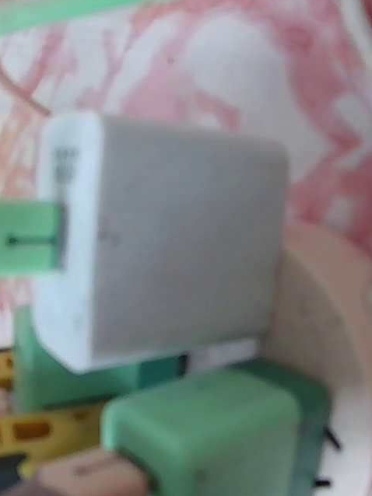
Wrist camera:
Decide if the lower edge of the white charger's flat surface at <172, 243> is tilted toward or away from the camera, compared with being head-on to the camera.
away
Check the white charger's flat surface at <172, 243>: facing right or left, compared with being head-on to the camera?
right
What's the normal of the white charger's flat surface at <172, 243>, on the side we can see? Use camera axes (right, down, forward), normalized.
x=0.53, y=0.22, z=-0.82
